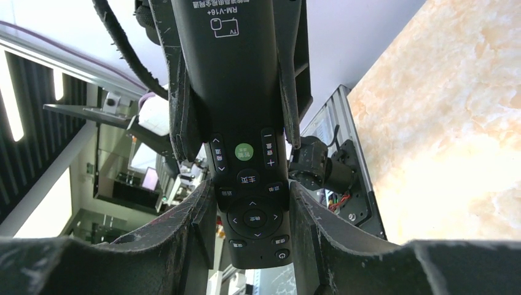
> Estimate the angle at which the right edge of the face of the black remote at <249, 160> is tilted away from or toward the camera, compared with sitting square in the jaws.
1 degree toward the camera.
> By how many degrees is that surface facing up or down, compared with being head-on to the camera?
25 degrees down.
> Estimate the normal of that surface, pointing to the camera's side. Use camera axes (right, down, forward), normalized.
[-0.01, 0.37, -0.93]
